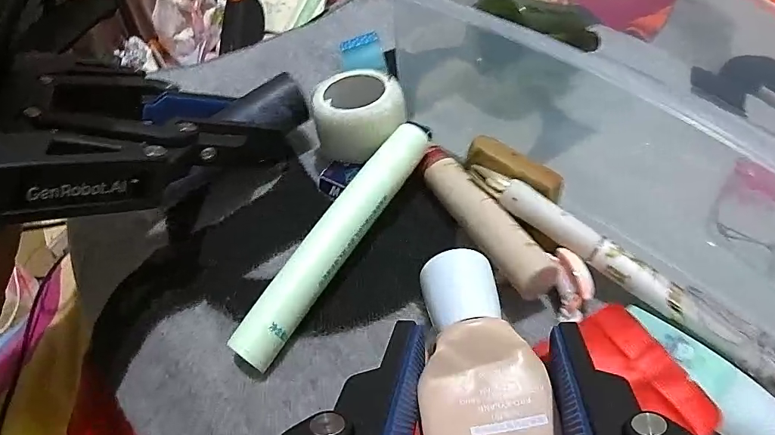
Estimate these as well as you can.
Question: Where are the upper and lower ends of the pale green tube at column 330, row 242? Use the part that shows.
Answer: column 422, row 128 and column 244, row 360

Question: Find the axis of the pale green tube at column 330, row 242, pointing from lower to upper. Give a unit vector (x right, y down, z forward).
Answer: (0.54, -0.72, 0.44)

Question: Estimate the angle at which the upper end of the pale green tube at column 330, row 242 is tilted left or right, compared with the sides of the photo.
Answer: 37 degrees right

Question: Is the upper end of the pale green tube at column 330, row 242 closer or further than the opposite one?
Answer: further

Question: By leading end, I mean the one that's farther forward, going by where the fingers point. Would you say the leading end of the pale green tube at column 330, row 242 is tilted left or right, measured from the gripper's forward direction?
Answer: right

